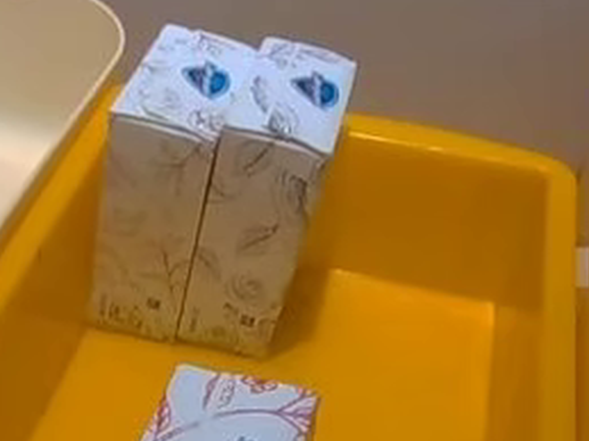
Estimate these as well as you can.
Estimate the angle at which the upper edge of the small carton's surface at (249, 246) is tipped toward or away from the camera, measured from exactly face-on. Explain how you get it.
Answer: Normal (right, down, forward): x=-0.15, y=0.59, z=-0.79
Result: Toward the camera by 39 degrees
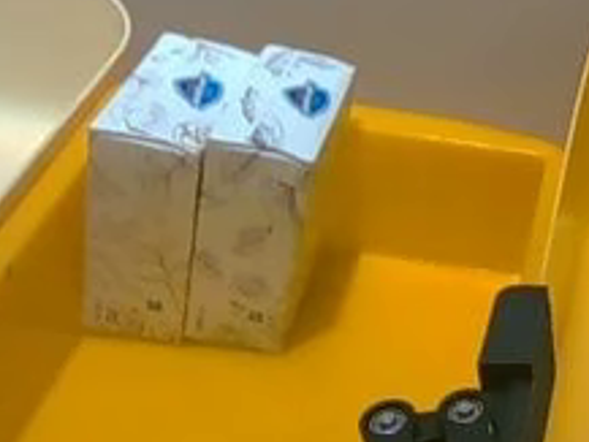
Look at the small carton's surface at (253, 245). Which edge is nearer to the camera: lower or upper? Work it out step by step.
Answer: Normal (right, down, forward): x=-0.22, y=0.66, z=-0.72
Result: The upper edge
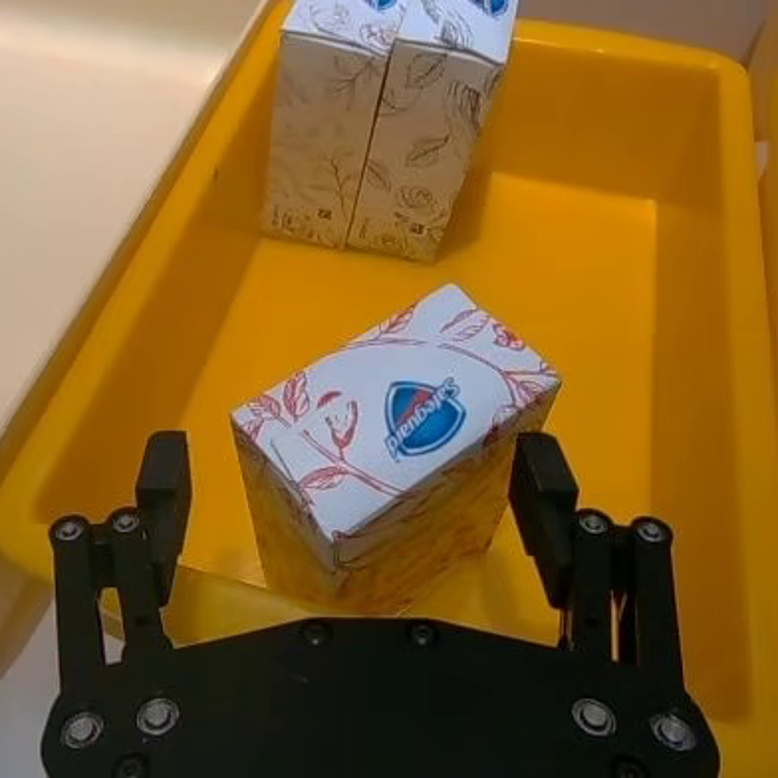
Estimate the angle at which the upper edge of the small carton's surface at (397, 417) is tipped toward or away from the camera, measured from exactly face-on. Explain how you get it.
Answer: Normal (right, down, forward): x=0.09, y=-0.49, z=-0.87
Result: Away from the camera by 27 degrees
